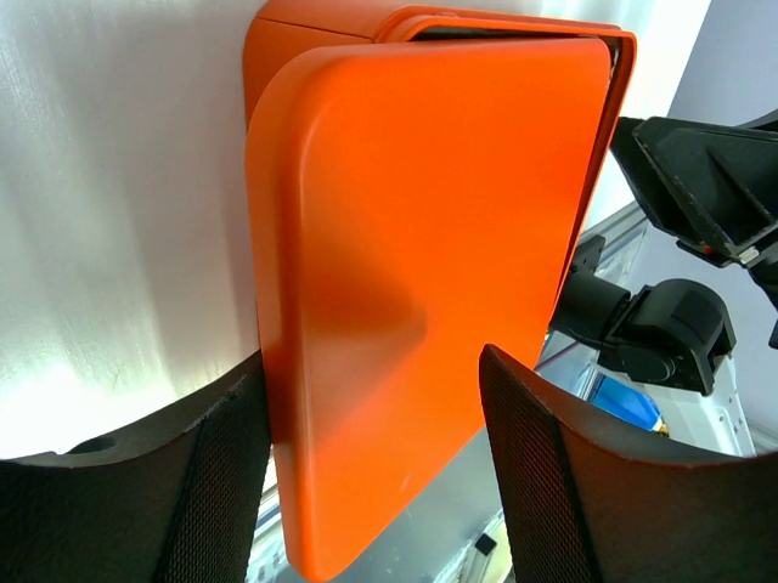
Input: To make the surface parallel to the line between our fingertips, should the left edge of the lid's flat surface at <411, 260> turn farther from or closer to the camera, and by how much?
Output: Turn it farther from the camera by 49°.
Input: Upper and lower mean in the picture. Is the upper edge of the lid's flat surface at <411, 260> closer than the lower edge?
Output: Yes.
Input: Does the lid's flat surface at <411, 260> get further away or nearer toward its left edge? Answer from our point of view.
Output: Nearer.
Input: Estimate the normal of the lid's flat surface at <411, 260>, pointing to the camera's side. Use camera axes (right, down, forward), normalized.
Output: x=0.76, y=0.38, z=-0.54
